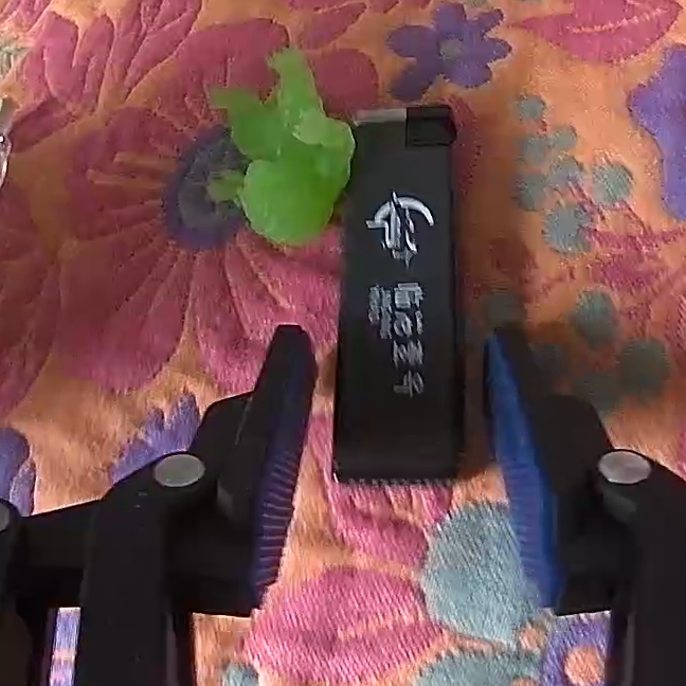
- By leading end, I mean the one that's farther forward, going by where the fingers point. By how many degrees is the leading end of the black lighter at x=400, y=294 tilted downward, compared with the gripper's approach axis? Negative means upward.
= -42
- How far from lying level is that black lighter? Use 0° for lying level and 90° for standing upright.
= 1 degree
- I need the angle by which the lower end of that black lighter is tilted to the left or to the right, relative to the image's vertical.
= 1 degree left
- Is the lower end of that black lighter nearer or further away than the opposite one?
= nearer
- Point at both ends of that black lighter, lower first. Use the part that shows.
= x=398, y=481 and x=402, y=106
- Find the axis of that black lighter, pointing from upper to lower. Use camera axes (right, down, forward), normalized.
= [-0.05, 0.95, -0.31]
